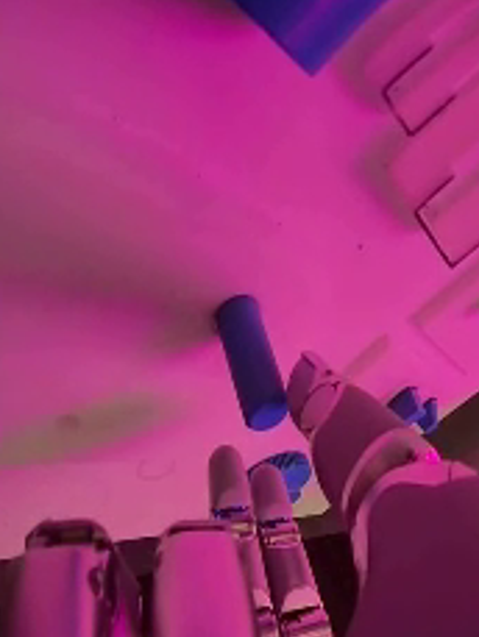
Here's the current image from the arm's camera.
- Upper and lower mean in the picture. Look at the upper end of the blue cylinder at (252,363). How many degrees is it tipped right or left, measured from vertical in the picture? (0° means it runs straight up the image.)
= left by 17 deg
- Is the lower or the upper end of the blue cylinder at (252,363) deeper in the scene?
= upper
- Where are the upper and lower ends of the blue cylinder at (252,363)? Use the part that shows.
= (233,298) and (272,426)
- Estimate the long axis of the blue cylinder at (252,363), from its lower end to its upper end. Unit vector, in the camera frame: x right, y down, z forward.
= x=-0.24, y=-0.65, z=0.72
